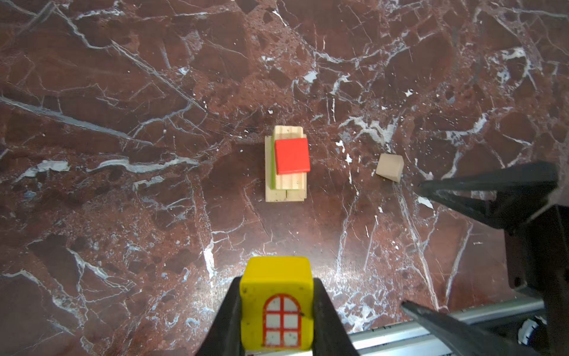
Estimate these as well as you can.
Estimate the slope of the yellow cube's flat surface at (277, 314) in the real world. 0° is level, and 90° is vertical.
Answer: 11 deg
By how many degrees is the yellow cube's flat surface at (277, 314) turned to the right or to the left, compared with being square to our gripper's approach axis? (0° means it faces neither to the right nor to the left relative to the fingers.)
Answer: 0 deg
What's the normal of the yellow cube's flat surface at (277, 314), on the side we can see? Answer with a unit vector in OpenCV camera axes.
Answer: [0.01, 0.06, -1.00]
